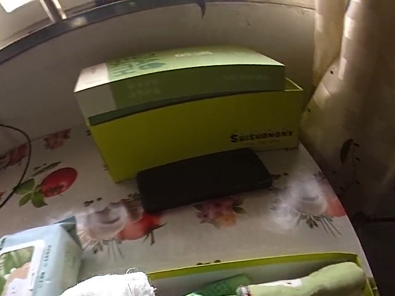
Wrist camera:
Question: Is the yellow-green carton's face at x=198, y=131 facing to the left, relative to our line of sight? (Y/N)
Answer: N

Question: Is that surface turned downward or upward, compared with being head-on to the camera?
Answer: Downward

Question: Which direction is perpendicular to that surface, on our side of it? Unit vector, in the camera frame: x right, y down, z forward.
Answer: [0.26, 0.54, -0.80]

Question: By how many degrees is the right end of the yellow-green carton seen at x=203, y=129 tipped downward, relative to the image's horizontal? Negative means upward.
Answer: -10

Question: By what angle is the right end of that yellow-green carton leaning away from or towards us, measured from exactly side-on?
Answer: Away from us by 12°

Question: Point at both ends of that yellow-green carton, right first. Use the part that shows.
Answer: x=309, y=118 and x=100, y=156

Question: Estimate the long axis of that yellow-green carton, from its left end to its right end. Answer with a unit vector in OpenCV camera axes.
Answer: [0.96, -0.23, 0.15]

